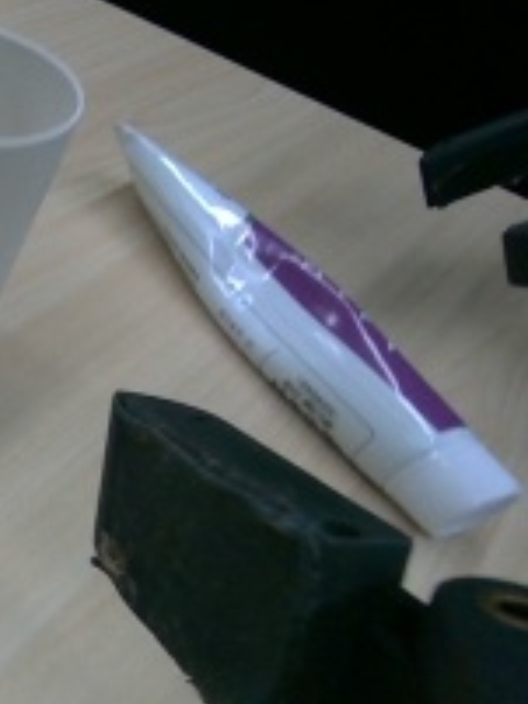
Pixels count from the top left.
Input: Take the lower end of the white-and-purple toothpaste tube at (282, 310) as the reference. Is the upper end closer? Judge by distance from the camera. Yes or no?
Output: No.
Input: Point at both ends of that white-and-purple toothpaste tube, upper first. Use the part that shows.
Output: (114, 133) and (484, 521)
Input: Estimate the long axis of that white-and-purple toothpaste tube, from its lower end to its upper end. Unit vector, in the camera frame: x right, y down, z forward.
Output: (-0.57, -0.75, 0.33)
